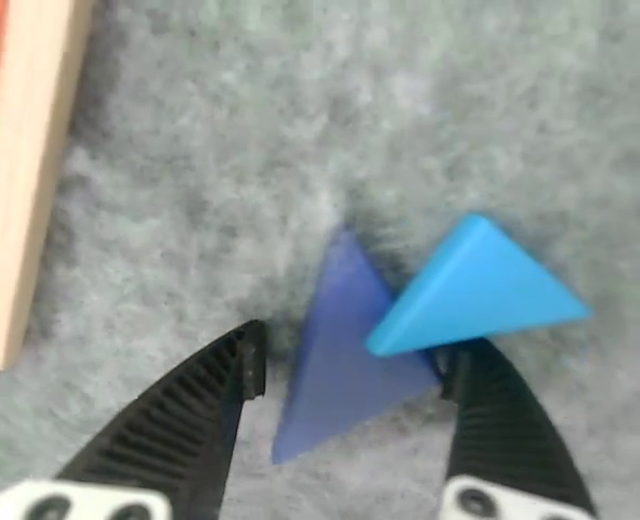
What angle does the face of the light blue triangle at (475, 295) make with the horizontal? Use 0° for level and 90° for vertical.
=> 4 deg.
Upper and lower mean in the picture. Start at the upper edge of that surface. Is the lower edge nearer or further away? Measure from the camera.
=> Further away.
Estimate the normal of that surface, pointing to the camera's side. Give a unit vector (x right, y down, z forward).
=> x=0.00, y=0.42, z=-0.91
